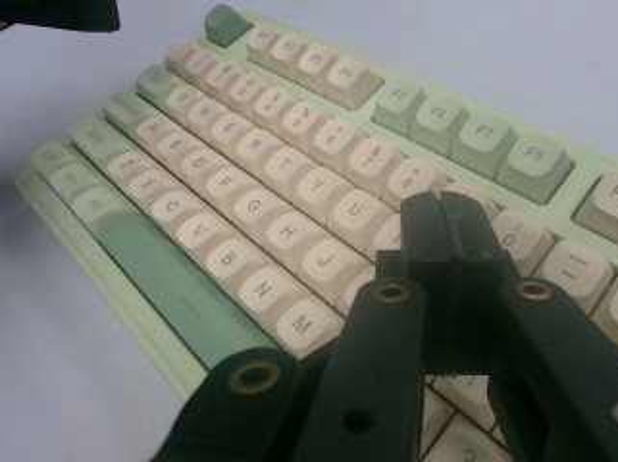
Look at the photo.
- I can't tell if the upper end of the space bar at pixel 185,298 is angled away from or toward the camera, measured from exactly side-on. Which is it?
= away
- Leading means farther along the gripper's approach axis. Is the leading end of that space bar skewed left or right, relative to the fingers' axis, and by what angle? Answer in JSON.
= {"direction": "left", "degrees": 53}
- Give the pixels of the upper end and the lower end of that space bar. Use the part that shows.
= 109,219 and 255,369
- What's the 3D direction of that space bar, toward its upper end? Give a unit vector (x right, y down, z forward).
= x=-0.64, y=-0.46, z=0.61
